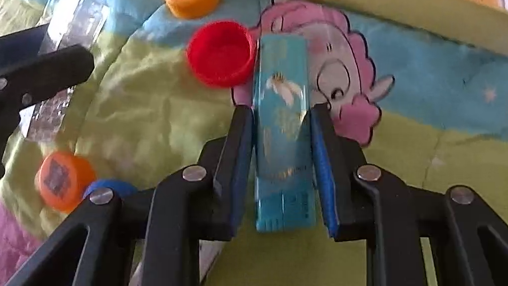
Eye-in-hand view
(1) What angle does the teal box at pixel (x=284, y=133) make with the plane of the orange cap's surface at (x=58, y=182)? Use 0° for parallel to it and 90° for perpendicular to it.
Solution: 1 deg
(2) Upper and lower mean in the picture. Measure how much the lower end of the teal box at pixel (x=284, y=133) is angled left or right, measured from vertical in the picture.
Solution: 1 deg right
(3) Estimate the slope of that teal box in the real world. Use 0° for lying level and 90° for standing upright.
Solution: 1 deg
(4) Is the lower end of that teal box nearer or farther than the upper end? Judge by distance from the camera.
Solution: Nearer
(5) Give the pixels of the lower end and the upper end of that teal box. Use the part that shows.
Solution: (x=286, y=232) and (x=281, y=33)
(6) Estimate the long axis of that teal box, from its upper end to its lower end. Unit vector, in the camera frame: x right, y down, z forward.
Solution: [-0.01, 0.99, -0.14]
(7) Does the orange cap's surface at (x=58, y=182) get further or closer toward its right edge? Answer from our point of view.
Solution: Closer
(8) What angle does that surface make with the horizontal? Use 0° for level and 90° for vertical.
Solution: 0 deg
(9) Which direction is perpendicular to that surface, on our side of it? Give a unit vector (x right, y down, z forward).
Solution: [-0.14, -0.15, -0.98]
